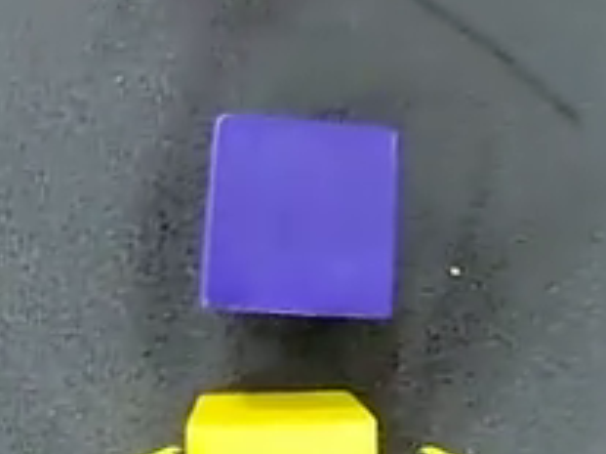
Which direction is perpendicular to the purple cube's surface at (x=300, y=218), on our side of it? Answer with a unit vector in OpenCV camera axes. [0.06, -0.08, -0.99]
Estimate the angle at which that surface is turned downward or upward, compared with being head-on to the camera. 6° up.
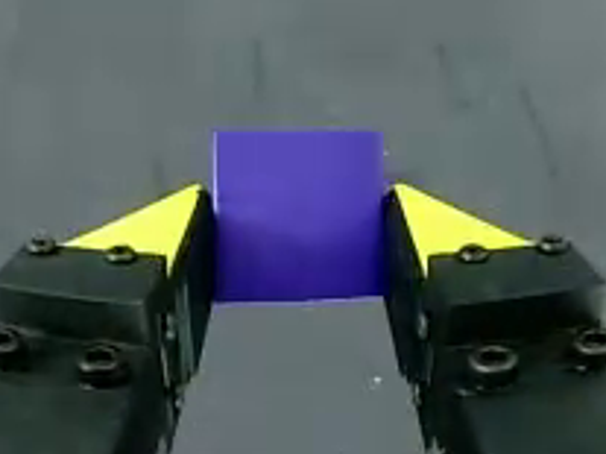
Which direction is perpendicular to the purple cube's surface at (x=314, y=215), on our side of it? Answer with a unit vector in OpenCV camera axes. [0.05, 0.17, -0.98]
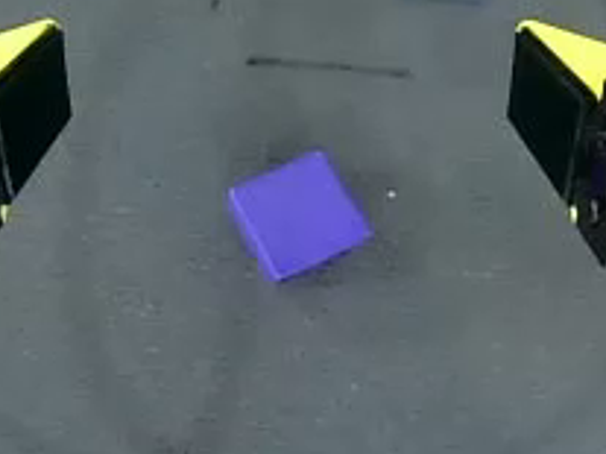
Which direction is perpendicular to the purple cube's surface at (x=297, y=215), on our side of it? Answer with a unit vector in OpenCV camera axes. [0.10, -0.14, -0.99]
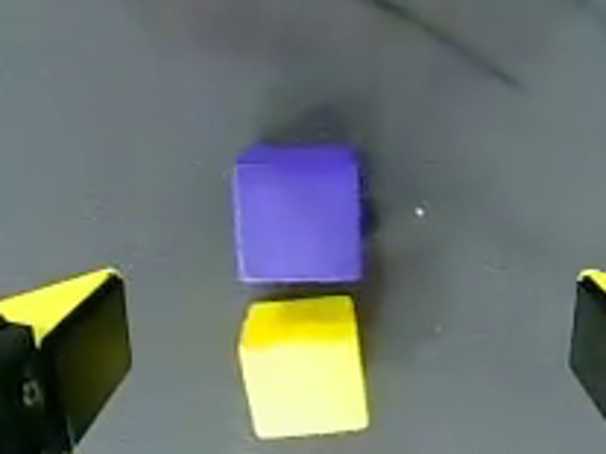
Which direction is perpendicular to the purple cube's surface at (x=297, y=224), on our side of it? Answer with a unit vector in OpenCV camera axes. [-0.05, 0.29, -0.96]
